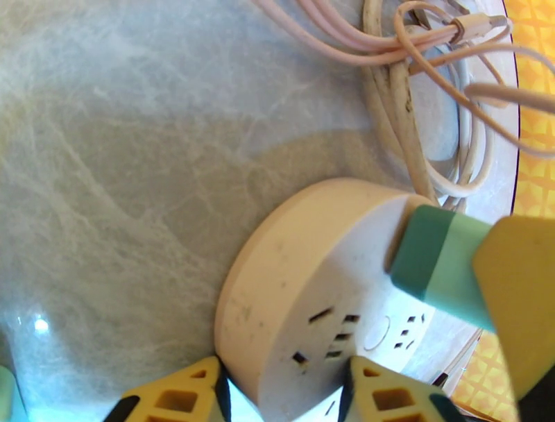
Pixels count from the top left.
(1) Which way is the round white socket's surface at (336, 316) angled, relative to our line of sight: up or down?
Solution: Down.
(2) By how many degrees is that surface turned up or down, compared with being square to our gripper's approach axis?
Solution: Up by 8 deg.
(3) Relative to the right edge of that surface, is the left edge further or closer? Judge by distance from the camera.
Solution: Closer.
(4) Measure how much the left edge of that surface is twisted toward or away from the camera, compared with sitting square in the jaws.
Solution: Toward the camera by 31 deg.
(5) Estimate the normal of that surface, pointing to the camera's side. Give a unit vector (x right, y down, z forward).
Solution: (0.52, 0.25, -0.82)
